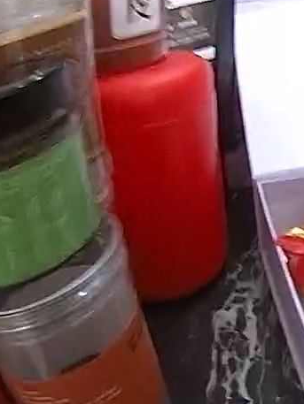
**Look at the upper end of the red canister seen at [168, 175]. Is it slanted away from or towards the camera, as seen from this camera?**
towards the camera

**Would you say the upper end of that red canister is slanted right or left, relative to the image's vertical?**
left

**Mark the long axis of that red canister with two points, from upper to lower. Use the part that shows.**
[153, 55] and [191, 293]

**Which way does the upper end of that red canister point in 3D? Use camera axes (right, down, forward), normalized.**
[-0.21, -0.90, -0.39]

